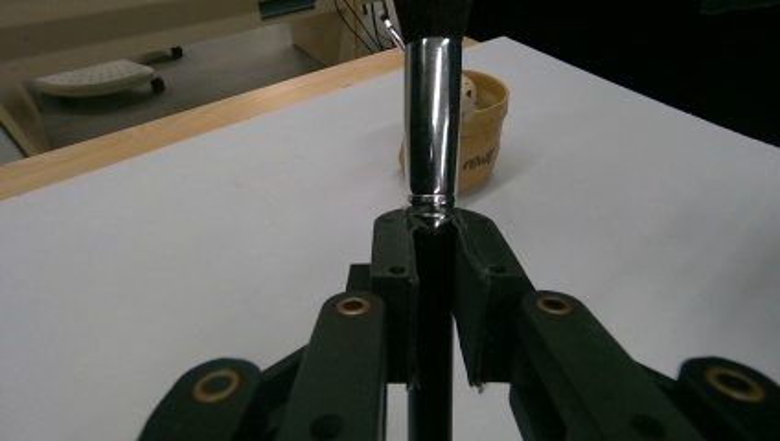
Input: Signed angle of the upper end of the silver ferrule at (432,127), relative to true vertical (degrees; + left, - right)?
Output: 6
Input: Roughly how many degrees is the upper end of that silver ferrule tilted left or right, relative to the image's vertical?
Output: 1° right
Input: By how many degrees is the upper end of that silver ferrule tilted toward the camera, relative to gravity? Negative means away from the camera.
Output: -37
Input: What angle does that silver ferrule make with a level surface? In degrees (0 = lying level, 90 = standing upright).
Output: 53°
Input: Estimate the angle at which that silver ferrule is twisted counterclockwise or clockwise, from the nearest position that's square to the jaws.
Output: 0°
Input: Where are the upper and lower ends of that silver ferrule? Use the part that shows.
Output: (433,37) and (431,210)
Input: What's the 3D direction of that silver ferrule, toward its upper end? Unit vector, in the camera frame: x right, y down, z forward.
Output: x=0.00, y=-0.99, z=-0.14
